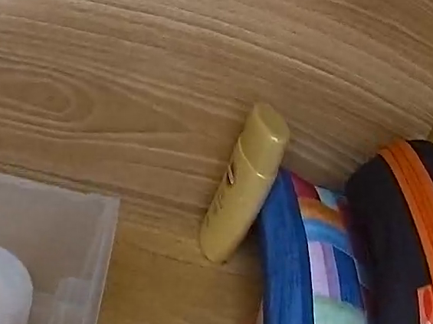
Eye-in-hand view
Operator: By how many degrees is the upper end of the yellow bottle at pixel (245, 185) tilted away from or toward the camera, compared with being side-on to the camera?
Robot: Toward by 33 degrees.
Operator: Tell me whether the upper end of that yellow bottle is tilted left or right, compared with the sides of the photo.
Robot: Right.
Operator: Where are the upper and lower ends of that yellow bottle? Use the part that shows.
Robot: (276, 109) and (208, 258)
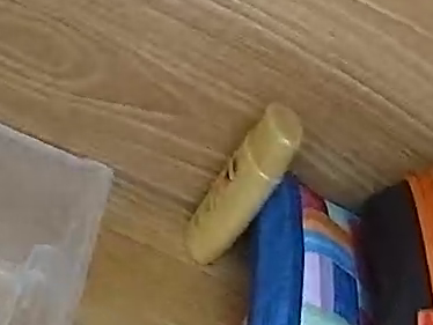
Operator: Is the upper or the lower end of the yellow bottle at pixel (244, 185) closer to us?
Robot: Upper.
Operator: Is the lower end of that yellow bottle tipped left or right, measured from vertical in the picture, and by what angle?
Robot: Left by 34 degrees.
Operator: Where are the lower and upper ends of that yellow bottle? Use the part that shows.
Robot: (192, 258) and (292, 111)
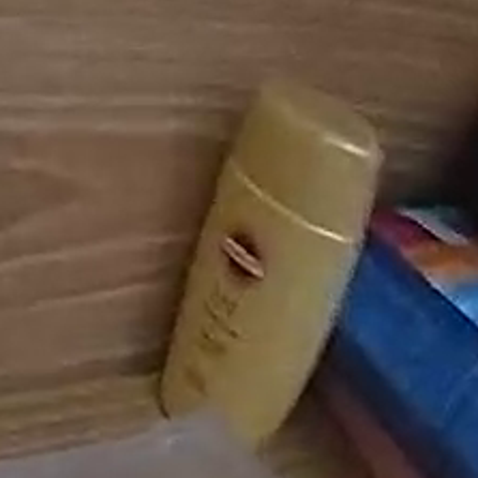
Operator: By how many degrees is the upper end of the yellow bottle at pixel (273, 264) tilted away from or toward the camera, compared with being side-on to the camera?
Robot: Toward by 26 degrees.
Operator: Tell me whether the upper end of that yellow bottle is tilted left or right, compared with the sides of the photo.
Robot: Right.
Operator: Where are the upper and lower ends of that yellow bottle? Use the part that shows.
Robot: (327, 95) and (213, 432)
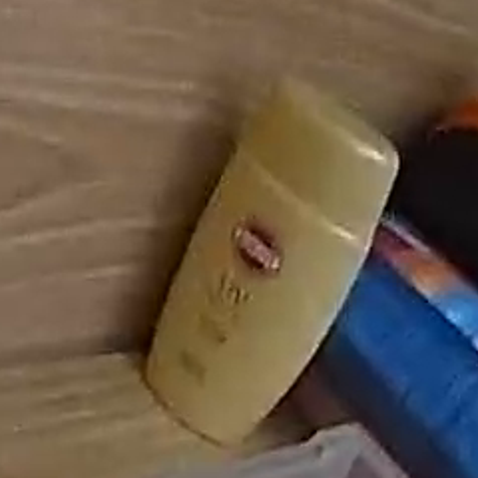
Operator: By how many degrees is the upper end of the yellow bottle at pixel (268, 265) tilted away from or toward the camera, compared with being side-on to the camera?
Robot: Toward by 22 degrees.
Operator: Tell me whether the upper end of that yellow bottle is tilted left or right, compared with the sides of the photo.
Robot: Right.
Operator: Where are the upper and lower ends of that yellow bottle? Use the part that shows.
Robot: (338, 102) and (191, 427)
